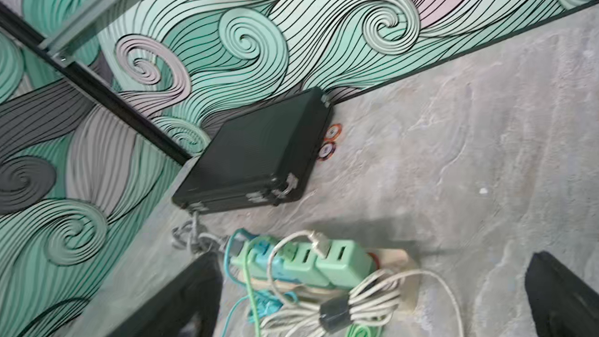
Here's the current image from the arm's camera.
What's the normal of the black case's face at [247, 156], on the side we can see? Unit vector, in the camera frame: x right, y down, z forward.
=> x=-0.61, y=-0.58, z=-0.54
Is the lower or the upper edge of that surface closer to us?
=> Lower.
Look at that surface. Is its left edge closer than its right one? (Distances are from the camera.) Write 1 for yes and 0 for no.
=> 0
